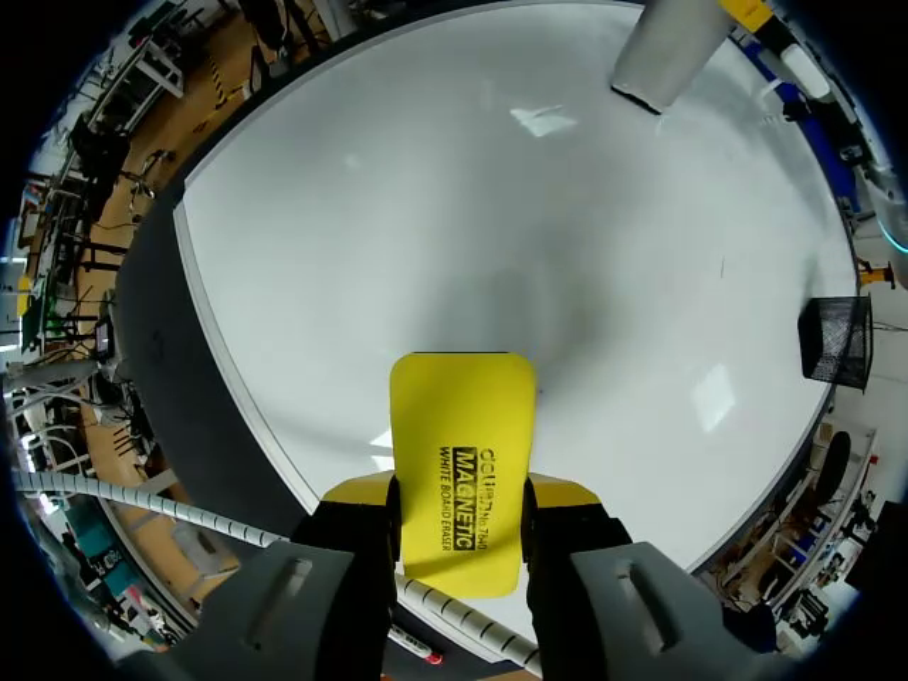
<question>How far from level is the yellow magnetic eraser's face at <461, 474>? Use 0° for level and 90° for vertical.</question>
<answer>5°</answer>
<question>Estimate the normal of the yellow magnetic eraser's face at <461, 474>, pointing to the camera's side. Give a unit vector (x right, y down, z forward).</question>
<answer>x=-0.01, y=-0.03, z=-1.00</answer>
